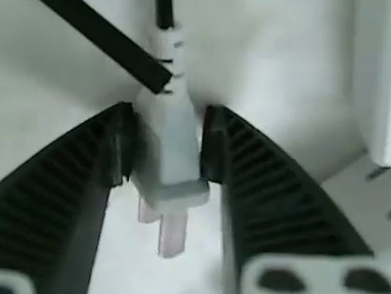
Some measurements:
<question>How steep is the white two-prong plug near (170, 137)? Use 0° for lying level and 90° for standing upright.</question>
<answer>24 deg</answer>
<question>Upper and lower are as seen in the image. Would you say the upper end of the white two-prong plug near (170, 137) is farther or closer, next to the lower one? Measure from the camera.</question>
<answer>closer</answer>
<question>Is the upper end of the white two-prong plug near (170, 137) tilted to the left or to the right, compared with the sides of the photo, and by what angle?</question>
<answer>1 deg right</answer>
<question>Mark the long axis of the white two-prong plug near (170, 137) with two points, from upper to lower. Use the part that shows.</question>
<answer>(173, 27) and (168, 257)</answer>
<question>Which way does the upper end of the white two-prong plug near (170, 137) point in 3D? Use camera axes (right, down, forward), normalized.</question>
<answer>x=0.04, y=-0.94, z=-0.34</answer>
